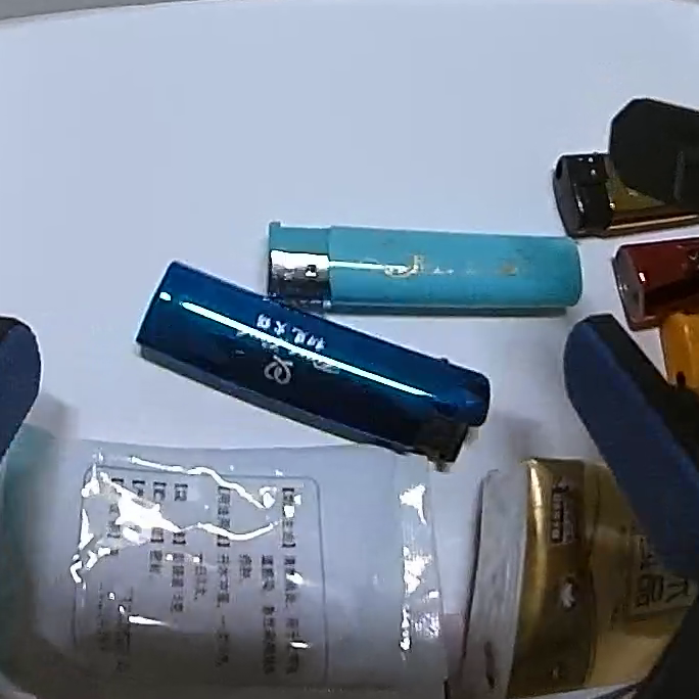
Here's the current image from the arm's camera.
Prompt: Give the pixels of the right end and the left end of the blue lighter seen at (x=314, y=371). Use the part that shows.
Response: (x=482, y=426) and (x=149, y=304)

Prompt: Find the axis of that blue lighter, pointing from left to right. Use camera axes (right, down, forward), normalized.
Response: (0.94, 0.34, 0.07)

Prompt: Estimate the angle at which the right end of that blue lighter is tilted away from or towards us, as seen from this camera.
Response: 2° away from us

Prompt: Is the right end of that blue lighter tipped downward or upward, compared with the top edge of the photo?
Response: Downward

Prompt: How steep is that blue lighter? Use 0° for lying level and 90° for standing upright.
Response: 2°

